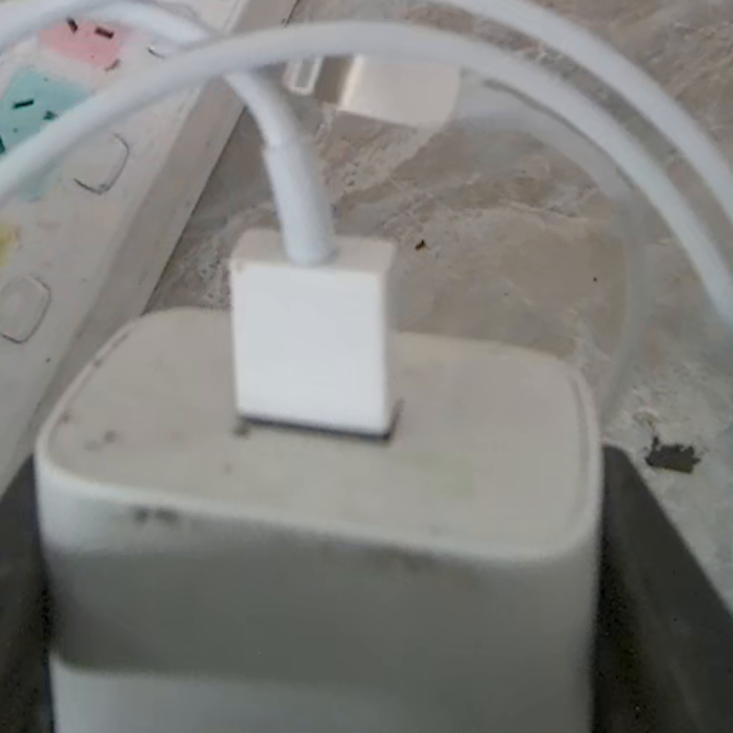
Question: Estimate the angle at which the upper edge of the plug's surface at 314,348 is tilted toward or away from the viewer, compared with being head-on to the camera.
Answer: toward by 28 deg

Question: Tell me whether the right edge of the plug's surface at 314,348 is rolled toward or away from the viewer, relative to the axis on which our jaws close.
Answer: toward

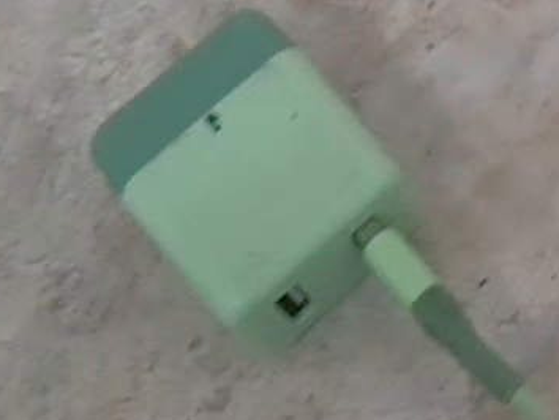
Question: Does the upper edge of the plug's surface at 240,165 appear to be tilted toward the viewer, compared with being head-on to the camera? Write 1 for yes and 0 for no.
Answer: 0

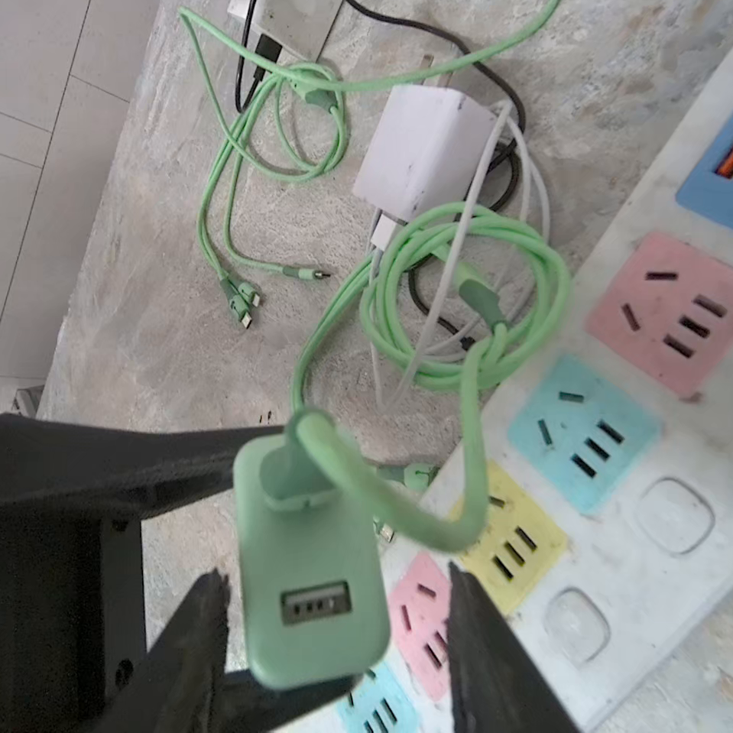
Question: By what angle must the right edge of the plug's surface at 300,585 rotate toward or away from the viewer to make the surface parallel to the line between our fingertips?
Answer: turn it toward the viewer by 6 deg

